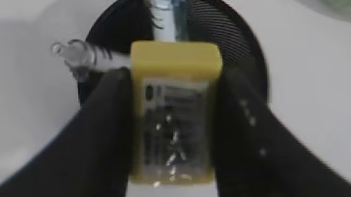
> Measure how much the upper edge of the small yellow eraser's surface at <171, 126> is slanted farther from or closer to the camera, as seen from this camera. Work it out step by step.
Normal (right, down, forward): [0.05, 0.45, -0.89]
Result: Closer to the camera by 30 deg.
